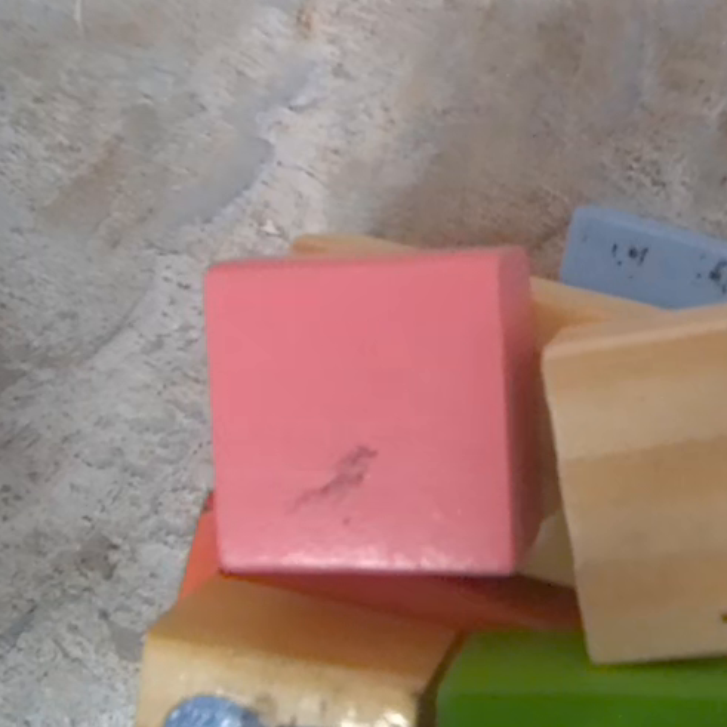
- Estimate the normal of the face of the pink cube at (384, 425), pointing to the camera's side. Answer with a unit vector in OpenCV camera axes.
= x=-0.36, y=0.14, z=-0.92
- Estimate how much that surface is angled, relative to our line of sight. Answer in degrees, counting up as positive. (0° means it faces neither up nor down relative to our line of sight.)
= -12
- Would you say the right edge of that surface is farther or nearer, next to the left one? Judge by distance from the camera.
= nearer
